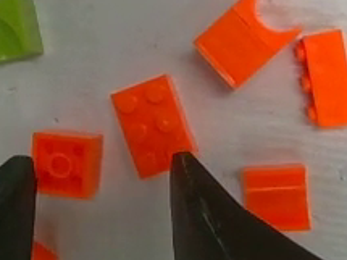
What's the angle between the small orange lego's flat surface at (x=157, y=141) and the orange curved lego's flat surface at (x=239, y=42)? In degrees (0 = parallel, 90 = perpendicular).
2 degrees
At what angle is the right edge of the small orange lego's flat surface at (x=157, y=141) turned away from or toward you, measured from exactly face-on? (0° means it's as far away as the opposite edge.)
9 degrees toward
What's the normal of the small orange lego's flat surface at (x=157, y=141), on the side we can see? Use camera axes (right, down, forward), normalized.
(-0.12, 0.12, -0.99)
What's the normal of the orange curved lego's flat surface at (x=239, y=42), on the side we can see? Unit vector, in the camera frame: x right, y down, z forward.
(-0.14, 0.09, -0.99)
